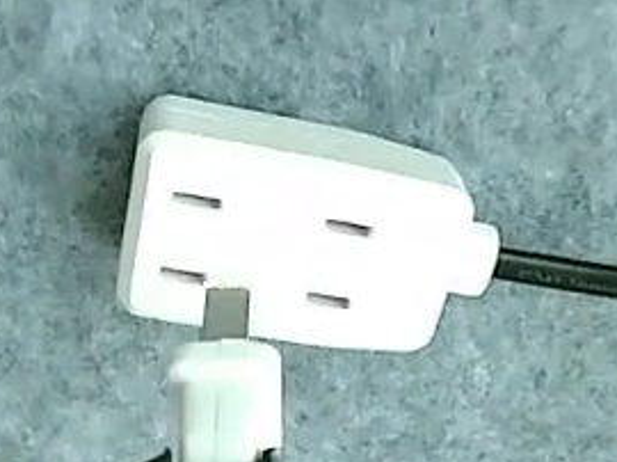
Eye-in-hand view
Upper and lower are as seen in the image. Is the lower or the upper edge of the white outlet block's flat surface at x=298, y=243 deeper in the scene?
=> Lower
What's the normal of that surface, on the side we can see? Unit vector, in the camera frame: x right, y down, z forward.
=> (0.11, 0.38, -0.92)
